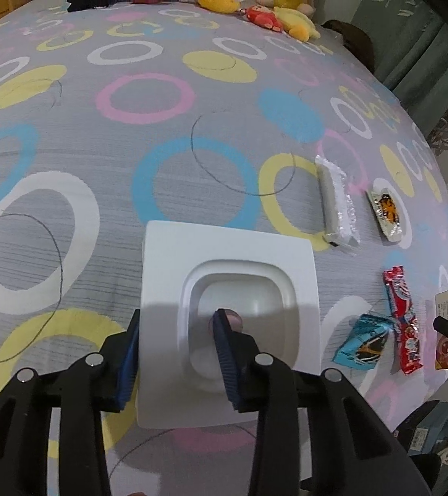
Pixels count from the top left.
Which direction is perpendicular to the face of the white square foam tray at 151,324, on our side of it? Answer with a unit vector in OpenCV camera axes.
[0.35, -0.30, -0.89]
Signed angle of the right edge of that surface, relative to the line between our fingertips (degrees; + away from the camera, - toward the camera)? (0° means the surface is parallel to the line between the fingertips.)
9
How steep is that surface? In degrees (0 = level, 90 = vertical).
2°
